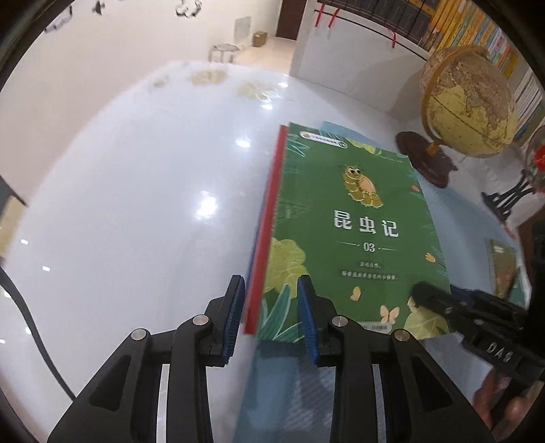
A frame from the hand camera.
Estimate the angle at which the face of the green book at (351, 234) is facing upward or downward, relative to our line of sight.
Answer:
upward by 31 deg
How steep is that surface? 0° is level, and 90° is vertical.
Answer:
6 deg
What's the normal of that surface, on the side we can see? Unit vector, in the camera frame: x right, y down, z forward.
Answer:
[0.06, -0.52, -0.85]
